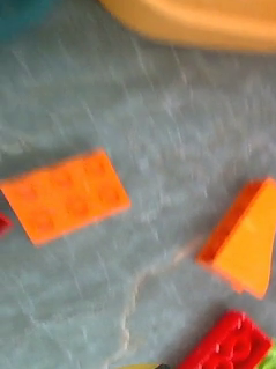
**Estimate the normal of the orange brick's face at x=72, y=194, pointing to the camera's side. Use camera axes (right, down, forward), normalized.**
[0.24, -0.08, -0.97]

